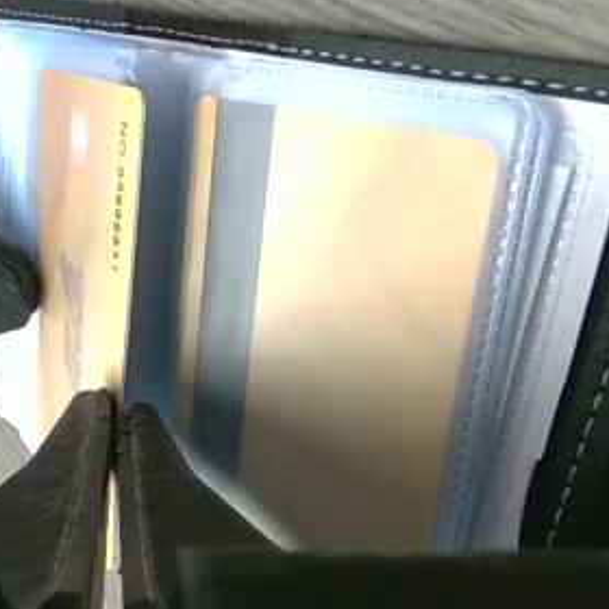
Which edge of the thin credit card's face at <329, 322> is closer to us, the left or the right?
Right.
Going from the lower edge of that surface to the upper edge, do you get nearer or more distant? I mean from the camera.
Nearer.
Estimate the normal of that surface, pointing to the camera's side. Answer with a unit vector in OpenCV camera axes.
[-0.68, 0.13, -0.72]
